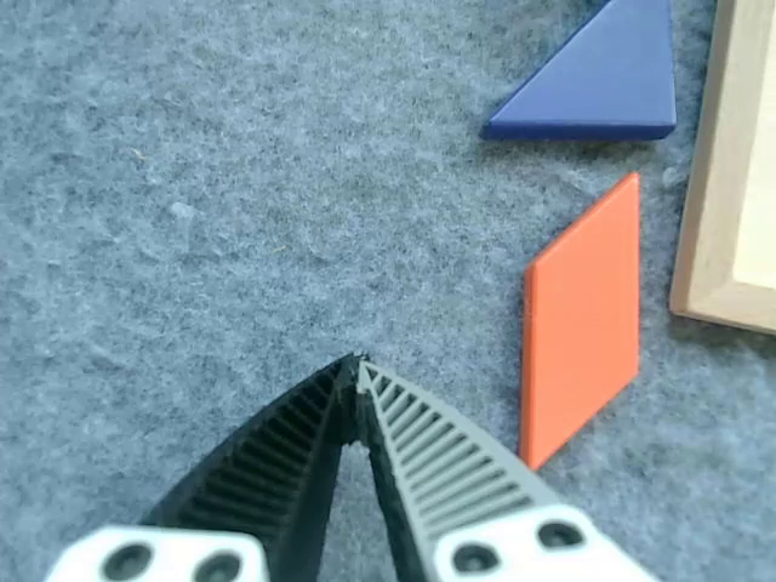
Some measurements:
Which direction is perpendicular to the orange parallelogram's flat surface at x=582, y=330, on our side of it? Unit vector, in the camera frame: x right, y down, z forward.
x=0.03, y=-0.07, z=-1.00
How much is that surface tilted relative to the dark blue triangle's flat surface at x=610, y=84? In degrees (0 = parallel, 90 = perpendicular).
1°
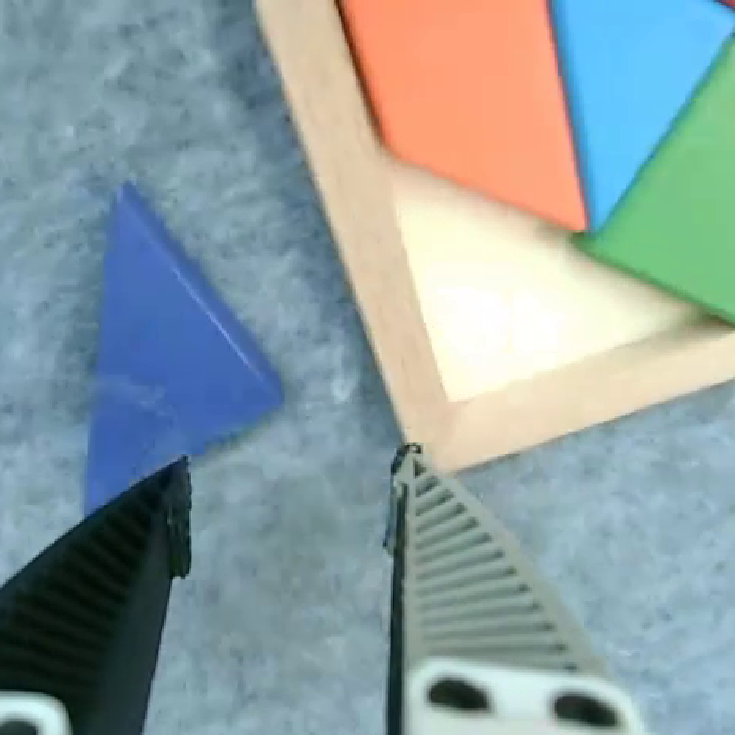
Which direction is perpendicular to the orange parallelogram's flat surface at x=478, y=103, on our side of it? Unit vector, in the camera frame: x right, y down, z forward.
x=0.19, y=0.48, z=-0.85
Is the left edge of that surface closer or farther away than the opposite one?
closer
